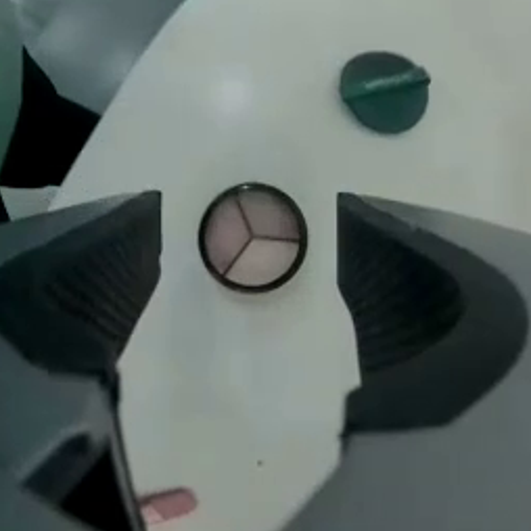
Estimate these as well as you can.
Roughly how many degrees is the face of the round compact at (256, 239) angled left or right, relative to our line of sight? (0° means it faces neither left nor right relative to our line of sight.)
2° left

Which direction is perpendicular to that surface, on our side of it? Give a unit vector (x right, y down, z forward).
[-0.01, 0.08, -1.00]

